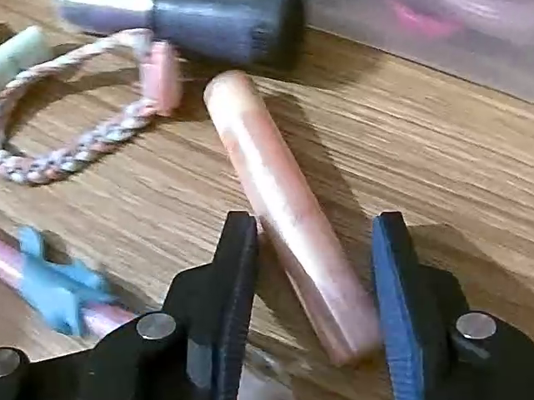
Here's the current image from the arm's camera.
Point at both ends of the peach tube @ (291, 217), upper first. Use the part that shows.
(220, 75) and (364, 356)
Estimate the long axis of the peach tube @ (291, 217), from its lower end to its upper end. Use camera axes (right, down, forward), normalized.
[-0.40, -0.82, 0.41]
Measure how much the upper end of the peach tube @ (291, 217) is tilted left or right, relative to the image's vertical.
27 degrees left.
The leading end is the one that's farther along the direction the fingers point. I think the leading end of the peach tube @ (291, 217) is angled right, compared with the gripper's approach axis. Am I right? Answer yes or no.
No.
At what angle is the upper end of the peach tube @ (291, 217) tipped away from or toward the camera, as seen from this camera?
24 degrees away.
